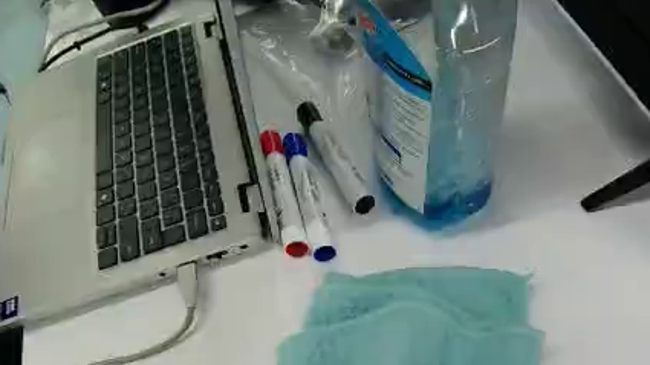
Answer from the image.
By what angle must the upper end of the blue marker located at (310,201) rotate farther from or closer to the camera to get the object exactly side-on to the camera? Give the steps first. Ends: upper (291,132); lower (326,261)
Axis, lower to upper (right, down, forward): [-0.19, -0.64, 0.75]
Result: turn it 48° closer to the camera
